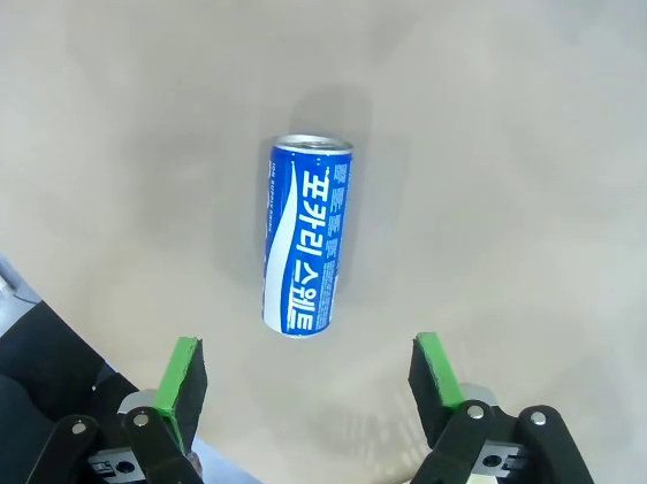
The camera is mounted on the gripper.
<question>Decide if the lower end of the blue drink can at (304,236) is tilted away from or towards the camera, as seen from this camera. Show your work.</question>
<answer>Ends: lower (295,336); upper (313,135)
Axis, upper to lower (right, down, forward): (-0.10, 0.93, 0.35)
Result: Away from the camera</answer>
